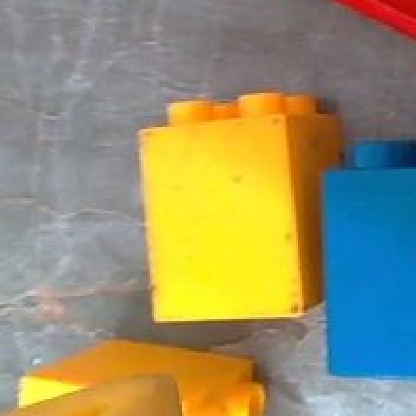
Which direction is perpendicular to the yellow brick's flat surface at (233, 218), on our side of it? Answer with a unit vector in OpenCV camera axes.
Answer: [-0.48, 0.08, -0.87]
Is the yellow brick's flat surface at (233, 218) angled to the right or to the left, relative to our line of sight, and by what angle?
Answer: To the left by 27 deg
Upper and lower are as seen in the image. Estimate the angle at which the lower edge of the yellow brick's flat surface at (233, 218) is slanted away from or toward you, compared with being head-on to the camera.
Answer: Away from me by 6 deg
